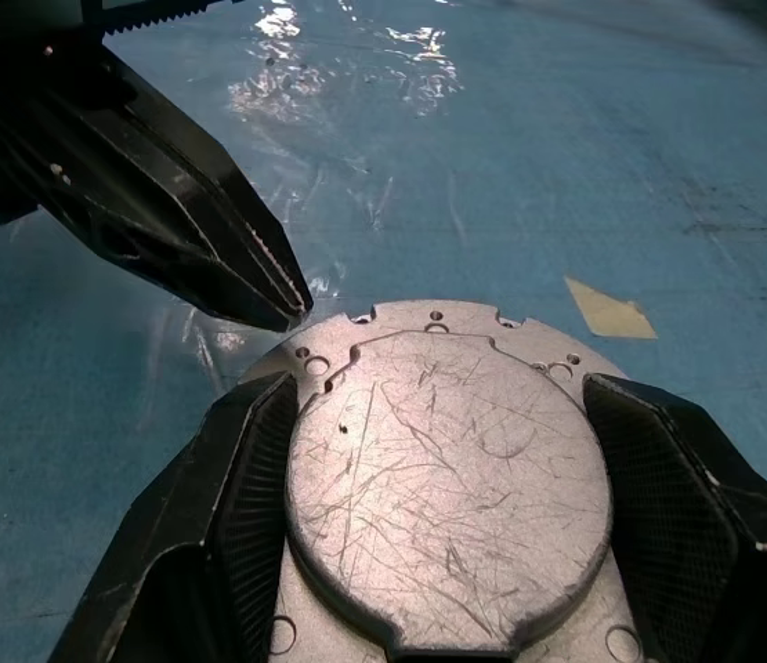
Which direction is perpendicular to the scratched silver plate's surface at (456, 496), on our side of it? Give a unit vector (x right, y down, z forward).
(0.03, -0.72, -0.69)

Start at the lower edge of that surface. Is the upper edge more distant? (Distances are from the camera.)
yes

